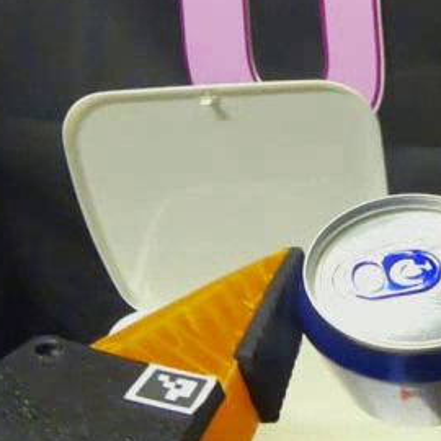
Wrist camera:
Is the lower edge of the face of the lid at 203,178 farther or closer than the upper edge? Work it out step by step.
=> Normal (right, down, forward): (-0.11, 0.52, -0.84)
Result: farther
